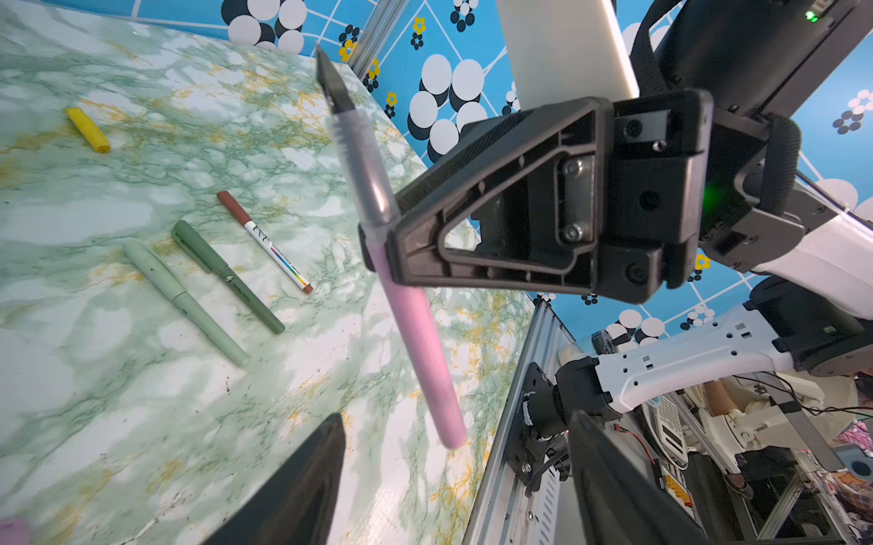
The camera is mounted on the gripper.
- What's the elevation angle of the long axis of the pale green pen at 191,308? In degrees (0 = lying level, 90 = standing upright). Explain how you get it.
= Ends: lower 244,364; upper 129,241
Axis, upper to lower (right, down, forward): (0.65, 0.75, 0.12)
Up: (0.63, -0.50, -0.60)
Result: 2°
